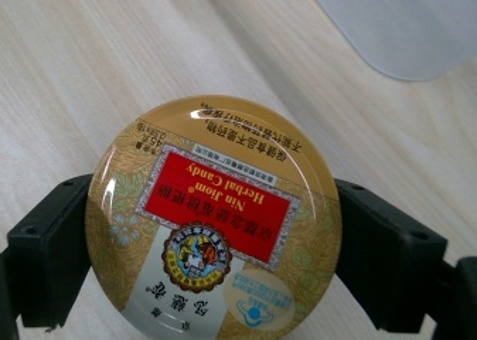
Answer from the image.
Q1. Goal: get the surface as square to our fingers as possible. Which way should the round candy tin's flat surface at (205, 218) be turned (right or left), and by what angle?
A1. Turn it 2 deg right.

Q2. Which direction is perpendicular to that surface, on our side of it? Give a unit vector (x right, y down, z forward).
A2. [0.17, -0.07, -0.98]

